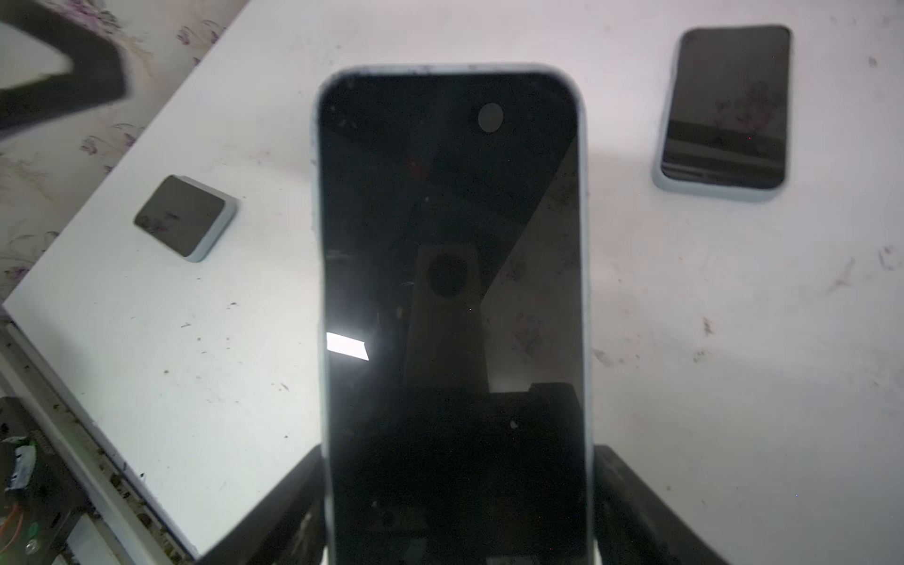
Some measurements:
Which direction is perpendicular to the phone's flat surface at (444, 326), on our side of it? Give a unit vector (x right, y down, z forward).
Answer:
(0.00, 0.01, -1.00)
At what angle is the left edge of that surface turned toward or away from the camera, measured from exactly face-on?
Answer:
1° away from the camera.
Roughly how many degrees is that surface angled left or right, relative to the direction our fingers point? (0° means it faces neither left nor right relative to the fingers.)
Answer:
0°.
